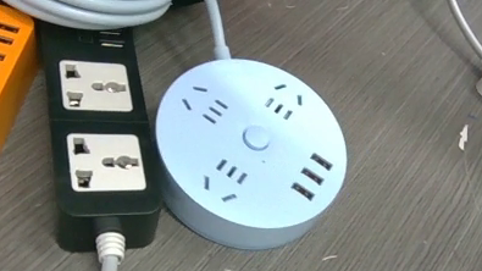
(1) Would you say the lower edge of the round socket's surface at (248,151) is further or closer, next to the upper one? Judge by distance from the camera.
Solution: closer
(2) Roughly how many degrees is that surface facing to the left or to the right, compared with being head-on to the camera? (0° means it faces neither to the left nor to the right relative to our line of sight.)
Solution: to the right by 20 deg
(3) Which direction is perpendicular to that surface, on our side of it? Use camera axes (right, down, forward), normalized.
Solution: [0.28, -0.56, -0.78]
